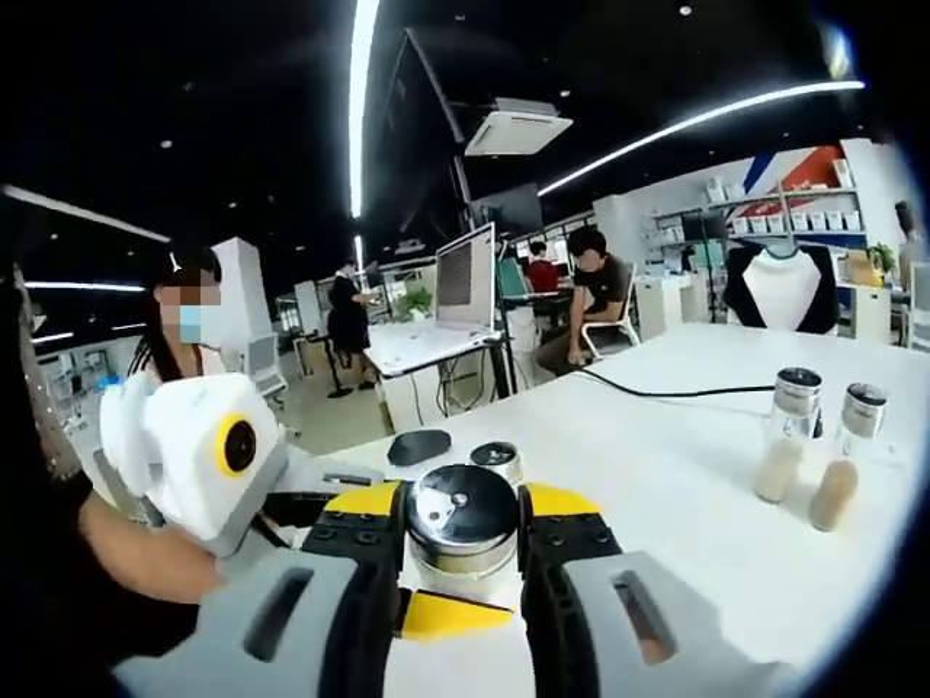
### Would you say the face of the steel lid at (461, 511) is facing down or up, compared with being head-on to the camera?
Up.

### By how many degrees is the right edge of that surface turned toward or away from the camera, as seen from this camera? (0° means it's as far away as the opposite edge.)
4° away from the camera.

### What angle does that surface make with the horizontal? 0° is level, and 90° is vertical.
15°.

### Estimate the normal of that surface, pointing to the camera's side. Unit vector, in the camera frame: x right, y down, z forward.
(0.06, -0.95, -0.32)

